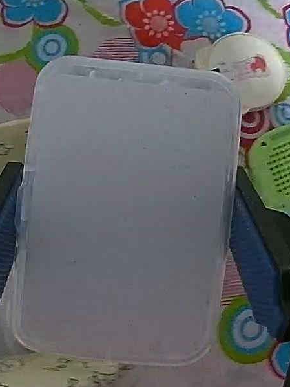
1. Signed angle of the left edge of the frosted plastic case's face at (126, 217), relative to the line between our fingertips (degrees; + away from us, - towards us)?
1
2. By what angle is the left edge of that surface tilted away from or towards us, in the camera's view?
1 deg towards us
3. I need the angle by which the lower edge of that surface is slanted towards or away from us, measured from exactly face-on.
7 deg away from us
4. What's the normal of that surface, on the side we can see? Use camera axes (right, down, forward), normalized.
x=0.06, y=0.06, z=-1.00
